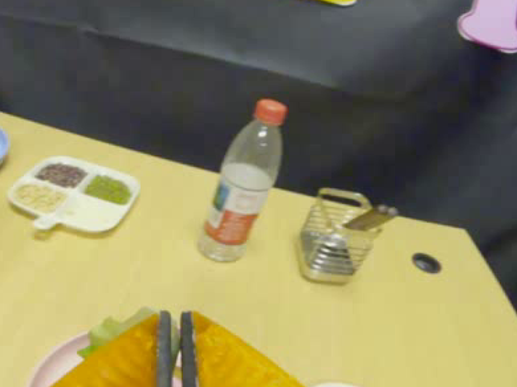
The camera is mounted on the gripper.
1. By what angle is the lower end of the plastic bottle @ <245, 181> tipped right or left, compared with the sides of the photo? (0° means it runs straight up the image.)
19° left.
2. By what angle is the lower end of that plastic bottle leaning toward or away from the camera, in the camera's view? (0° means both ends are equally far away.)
22° away.
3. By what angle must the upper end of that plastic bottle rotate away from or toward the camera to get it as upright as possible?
Turn it 7° toward the camera.
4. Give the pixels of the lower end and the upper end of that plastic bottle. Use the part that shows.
<216, 261> and <273, 100>
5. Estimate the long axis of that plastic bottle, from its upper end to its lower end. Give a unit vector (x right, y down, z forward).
[-0.28, 0.88, 0.38]
